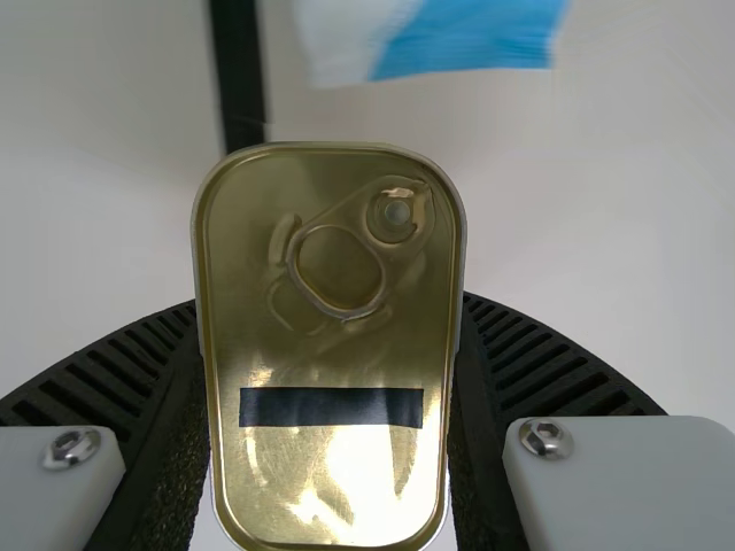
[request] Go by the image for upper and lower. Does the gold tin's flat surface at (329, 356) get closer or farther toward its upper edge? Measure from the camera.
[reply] closer
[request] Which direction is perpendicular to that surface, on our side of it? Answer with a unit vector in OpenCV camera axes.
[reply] (0.03, 0.16, -0.99)
